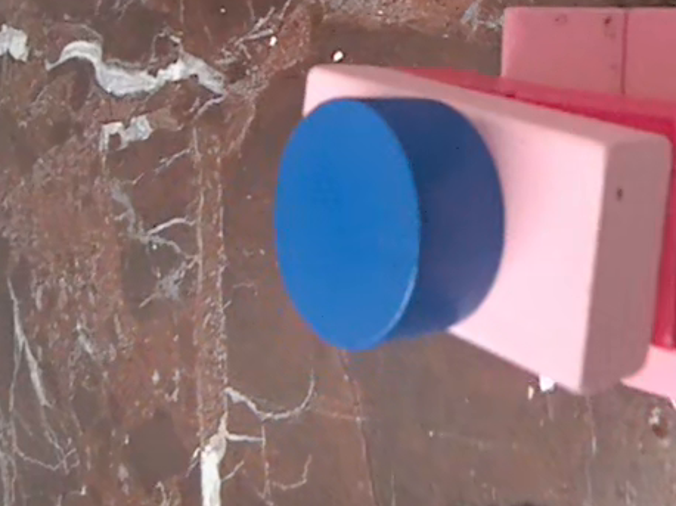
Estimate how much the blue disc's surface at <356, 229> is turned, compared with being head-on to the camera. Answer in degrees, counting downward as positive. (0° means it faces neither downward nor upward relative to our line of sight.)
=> 8
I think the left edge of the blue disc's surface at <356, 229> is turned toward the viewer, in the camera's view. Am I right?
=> No.
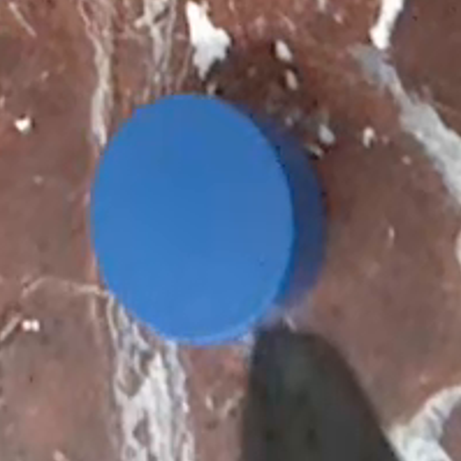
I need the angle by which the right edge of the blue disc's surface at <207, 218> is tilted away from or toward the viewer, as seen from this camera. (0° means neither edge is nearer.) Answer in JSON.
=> {"direction": "toward", "degrees": 19}
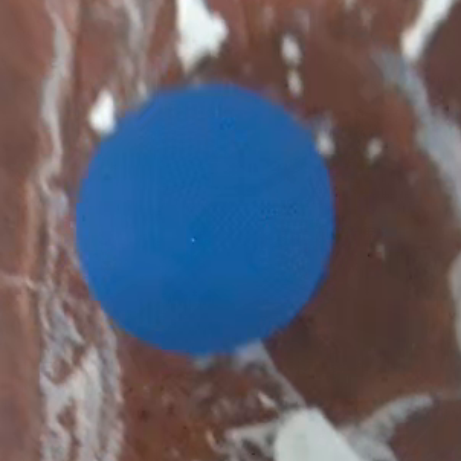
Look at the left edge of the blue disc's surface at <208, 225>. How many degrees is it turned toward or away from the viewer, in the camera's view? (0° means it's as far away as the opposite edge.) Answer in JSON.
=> {"direction": "toward", "degrees": 5}
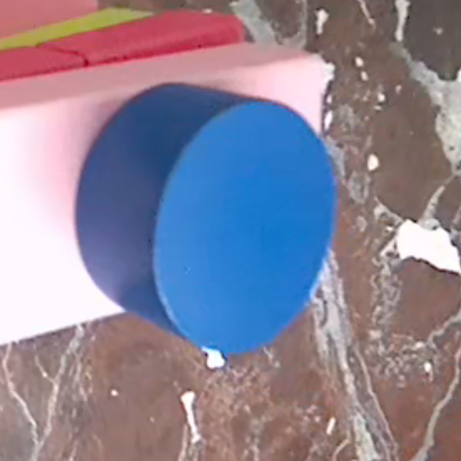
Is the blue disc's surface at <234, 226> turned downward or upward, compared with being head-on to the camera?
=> Down.
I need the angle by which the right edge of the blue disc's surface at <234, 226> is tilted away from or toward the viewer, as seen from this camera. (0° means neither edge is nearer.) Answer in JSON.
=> {"direction": "away", "degrees": 45}
